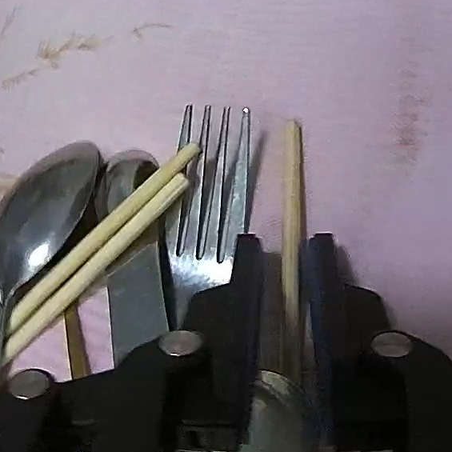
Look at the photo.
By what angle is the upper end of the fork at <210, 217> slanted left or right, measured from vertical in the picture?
17 degrees right
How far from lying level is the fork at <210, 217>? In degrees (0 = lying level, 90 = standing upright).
3 degrees
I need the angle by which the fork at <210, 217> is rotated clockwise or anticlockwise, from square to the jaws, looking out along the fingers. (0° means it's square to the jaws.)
19 degrees clockwise
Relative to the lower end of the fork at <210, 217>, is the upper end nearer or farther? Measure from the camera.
Farther
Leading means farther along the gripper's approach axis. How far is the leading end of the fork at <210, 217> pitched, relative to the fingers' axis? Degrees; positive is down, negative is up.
-50
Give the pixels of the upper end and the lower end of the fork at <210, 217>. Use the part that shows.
<244, 107> and <176, 327>
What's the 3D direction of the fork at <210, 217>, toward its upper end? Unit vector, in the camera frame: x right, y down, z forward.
(0.28, -0.94, 0.20)
